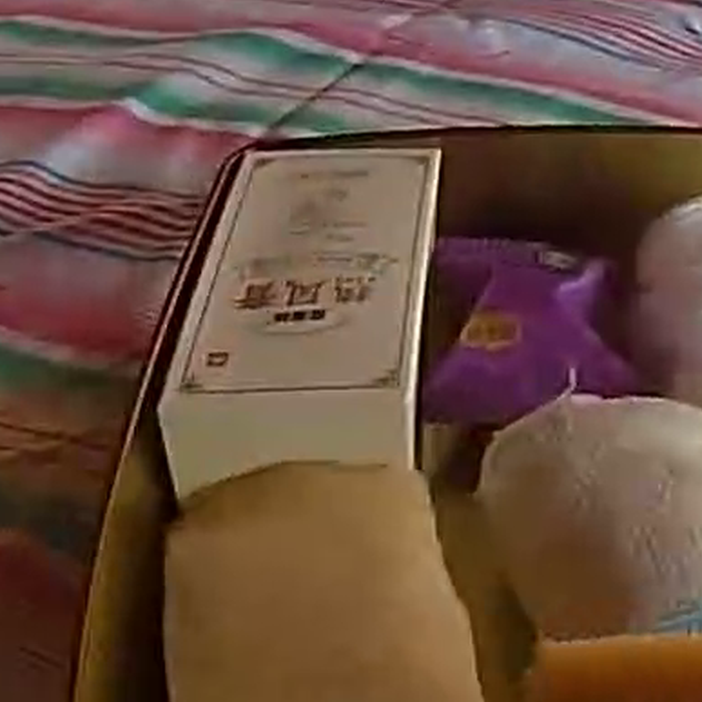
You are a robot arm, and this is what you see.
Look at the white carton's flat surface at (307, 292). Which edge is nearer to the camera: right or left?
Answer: The right edge.
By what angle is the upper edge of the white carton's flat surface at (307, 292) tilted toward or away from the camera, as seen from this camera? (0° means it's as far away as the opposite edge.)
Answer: 53° away from the camera.
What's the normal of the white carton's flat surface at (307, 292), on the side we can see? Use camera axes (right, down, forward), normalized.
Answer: [-0.08, -0.76, -0.64]
